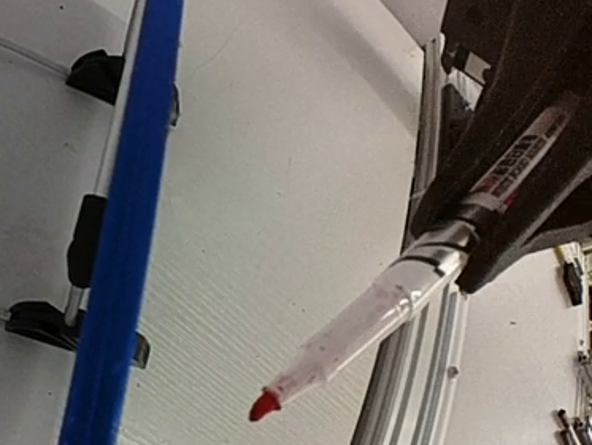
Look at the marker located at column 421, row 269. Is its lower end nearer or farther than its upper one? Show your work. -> Ends: lower column 249, row 418; upper column 572, row 96
Axis, upper to lower (right, down, forward): (-0.72, 0.54, -0.43)
Result: nearer
